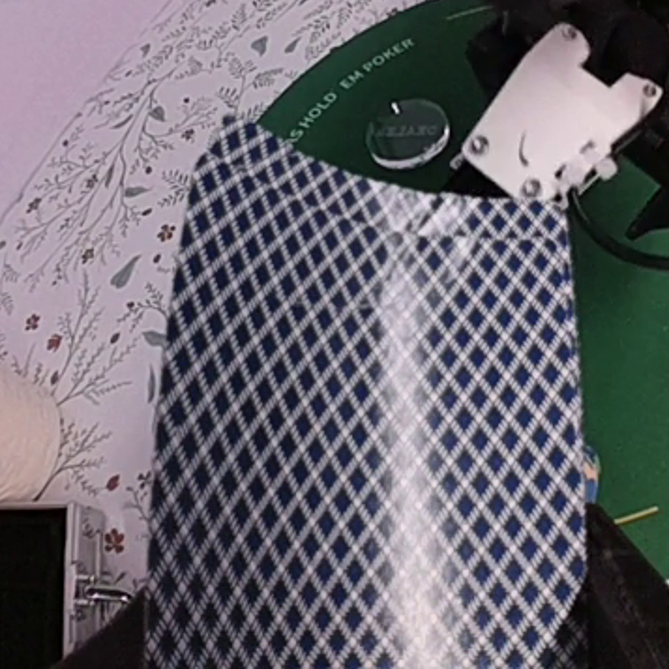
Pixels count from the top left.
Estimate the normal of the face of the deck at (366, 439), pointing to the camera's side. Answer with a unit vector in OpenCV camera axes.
(0.15, -0.32, -0.94)
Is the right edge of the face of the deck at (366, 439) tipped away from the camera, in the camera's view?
yes
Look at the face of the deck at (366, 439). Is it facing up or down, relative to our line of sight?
up
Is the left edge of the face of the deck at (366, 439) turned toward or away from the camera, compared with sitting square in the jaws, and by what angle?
toward by 15°
